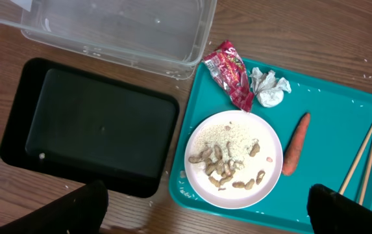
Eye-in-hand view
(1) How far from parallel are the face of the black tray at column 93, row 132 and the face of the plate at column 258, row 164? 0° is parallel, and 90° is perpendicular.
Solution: 2°.
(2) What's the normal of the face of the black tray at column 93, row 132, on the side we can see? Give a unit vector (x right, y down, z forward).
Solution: x=-0.04, y=0.01, z=-1.00
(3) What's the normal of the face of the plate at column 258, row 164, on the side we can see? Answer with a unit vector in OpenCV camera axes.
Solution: x=-0.03, y=0.04, z=-1.00
